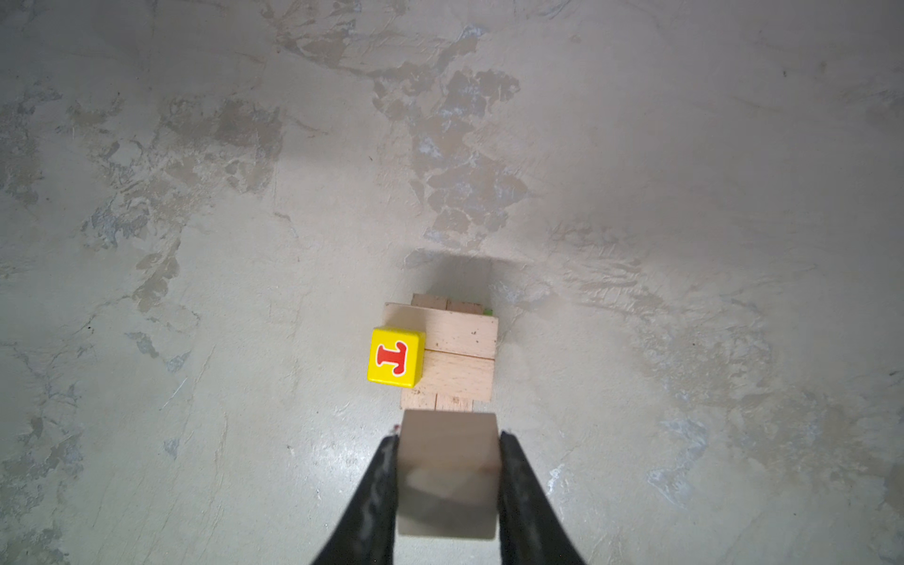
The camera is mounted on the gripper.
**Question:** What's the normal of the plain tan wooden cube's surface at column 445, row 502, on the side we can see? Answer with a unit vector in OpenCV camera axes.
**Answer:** x=-0.02, y=0.20, z=-0.98

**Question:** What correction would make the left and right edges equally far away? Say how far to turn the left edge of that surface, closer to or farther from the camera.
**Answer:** Turn it closer to the camera by 3 degrees

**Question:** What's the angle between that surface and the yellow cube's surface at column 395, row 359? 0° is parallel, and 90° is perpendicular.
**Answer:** 17 degrees

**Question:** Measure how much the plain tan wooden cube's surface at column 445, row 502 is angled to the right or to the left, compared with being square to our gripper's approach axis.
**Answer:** Left by 3 degrees

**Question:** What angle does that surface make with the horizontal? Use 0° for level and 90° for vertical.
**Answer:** 16 degrees

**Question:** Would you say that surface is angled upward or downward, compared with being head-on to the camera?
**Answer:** Down

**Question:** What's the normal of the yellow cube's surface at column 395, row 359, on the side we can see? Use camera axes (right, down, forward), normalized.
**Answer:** x=-0.14, y=-0.07, z=-0.99

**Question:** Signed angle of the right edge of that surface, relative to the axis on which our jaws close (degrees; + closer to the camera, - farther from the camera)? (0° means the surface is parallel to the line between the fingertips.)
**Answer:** 9

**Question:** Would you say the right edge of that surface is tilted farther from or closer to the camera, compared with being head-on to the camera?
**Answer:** Closer

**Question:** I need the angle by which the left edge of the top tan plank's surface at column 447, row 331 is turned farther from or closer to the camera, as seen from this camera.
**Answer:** Farther by 8 degrees

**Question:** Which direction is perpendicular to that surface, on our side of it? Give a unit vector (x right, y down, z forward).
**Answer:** x=-0.13, y=-0.07, z=-0.99

